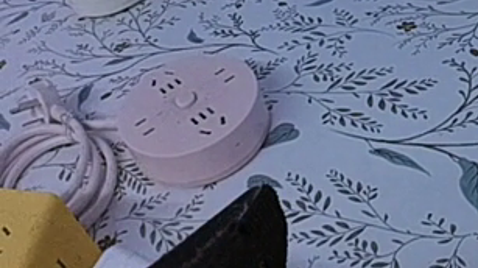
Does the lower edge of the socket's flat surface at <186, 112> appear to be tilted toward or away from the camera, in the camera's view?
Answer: Toward.
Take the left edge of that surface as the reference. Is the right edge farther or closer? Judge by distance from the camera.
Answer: Closer.
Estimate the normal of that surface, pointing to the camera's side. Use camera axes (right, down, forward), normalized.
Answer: (-0.29, -0.70, -0.65)
